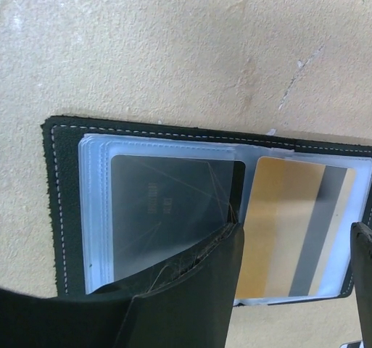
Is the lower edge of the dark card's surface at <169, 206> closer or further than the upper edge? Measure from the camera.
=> further
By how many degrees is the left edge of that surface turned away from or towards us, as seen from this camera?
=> 2 deg away from us
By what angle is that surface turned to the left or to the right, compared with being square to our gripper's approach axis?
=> 22 deg to the right
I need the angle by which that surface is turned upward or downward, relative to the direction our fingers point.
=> 25 deg upward
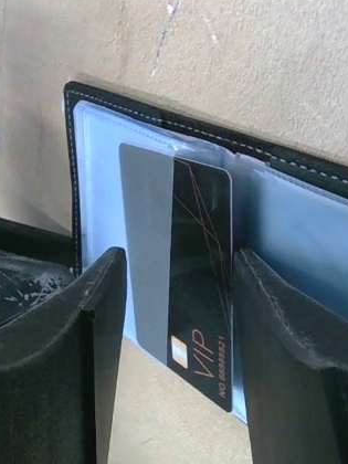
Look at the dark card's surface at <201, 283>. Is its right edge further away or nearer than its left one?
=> nearer
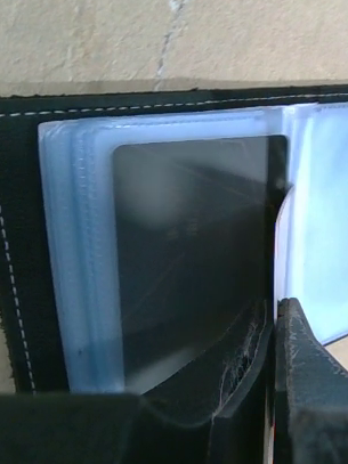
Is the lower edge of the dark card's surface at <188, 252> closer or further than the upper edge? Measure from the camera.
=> further
